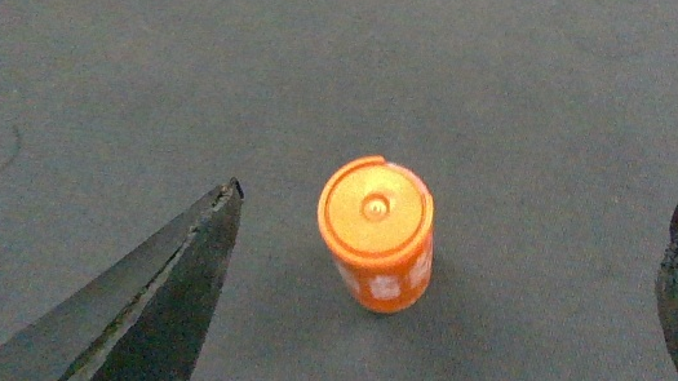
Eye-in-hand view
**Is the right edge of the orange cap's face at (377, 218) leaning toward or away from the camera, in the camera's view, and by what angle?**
4° toward the camera

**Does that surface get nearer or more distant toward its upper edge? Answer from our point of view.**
more distant

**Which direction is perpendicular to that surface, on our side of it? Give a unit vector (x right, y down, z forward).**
(-0.12, -0.38, -0.92)

